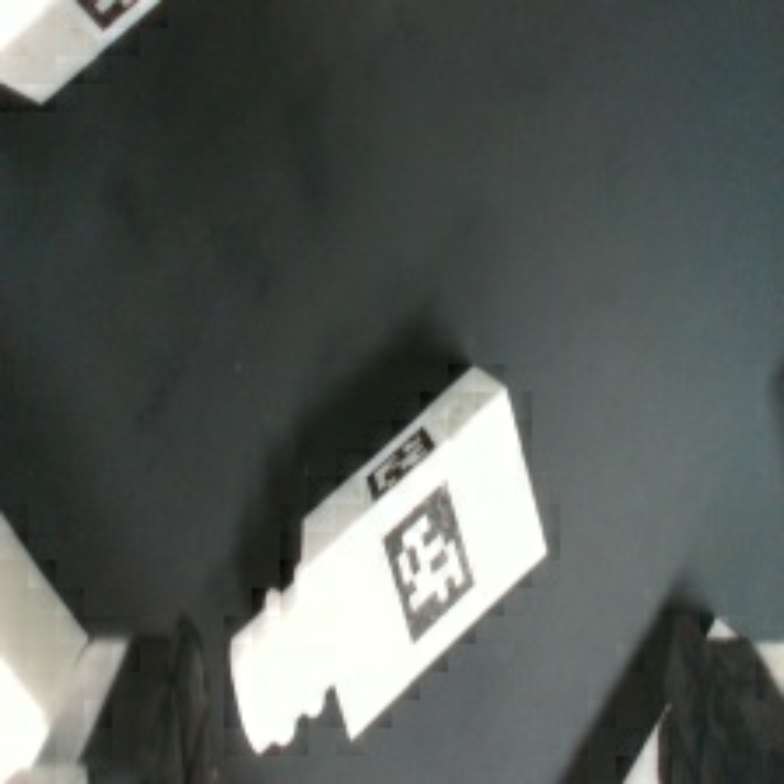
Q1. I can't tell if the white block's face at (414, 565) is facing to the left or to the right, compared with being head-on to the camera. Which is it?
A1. right

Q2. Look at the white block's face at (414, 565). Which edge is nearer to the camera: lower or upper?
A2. upper

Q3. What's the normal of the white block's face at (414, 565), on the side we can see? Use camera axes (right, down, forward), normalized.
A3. (0.13, 0.11, -0.98)

